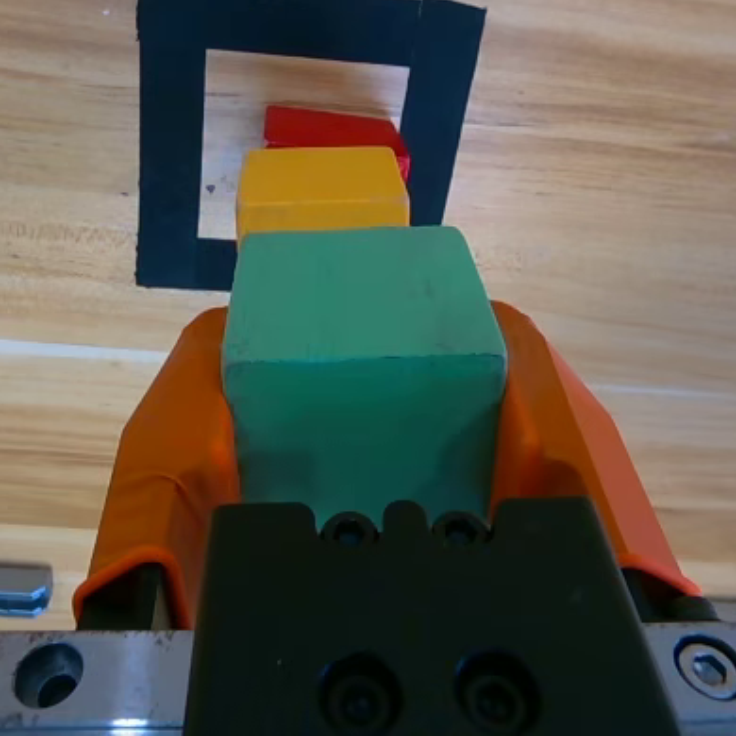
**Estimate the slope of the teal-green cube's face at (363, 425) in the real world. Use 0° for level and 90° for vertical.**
3 deg

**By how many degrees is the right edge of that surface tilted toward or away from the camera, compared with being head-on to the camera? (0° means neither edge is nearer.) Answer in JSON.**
{"direction": "away", "degrees": 3}

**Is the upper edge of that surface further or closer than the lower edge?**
Closer

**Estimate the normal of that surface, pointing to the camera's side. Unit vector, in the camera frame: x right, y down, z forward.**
x=0.05, y=0.58, z=-0.81

